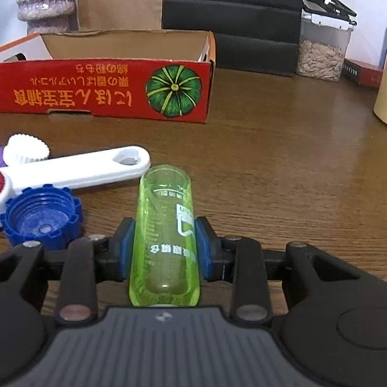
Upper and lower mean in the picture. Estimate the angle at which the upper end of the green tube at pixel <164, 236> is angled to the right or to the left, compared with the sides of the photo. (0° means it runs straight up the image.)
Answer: right by 2 degrees
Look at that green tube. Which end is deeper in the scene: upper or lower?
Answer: upper
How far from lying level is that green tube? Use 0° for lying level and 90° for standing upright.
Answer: 4 degrees
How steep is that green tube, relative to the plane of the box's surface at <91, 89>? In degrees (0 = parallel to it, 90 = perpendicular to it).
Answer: 84 degrees
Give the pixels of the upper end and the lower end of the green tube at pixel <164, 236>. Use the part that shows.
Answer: <166, 165> and <162, 306>
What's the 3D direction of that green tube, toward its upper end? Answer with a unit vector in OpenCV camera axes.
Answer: (-0.05, -0.69, 0.72)
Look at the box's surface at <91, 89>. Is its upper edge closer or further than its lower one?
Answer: closer
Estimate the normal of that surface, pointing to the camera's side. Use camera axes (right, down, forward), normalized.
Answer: (-0.05, 0.66, -0.75)
